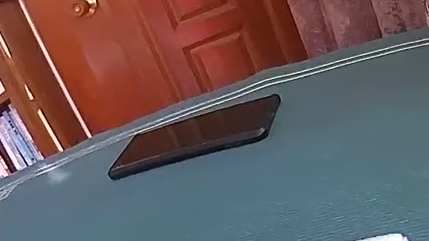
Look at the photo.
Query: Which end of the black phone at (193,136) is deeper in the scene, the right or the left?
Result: The left end.
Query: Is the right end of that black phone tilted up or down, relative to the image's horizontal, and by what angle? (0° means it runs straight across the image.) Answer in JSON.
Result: {"direction": "up", "degrees": 17}
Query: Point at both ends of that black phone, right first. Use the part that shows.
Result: (283,112) and (105,165)
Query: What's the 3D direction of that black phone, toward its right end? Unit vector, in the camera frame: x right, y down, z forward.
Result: (0.88, -0.25, -0.40)
